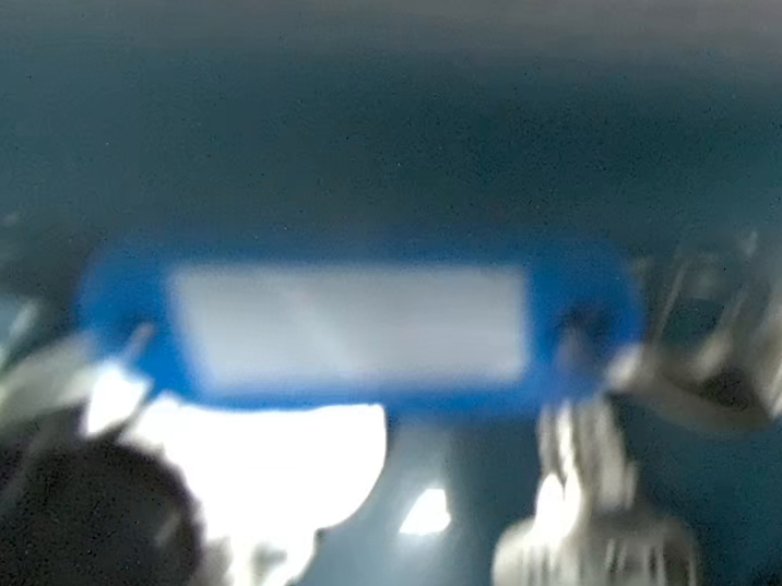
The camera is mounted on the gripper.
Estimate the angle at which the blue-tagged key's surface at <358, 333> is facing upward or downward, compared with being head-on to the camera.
downward by 22°
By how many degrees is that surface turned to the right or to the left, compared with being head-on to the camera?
to the left by 19°
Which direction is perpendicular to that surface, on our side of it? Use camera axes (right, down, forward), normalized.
(-0.28, 0.32, -0.90)
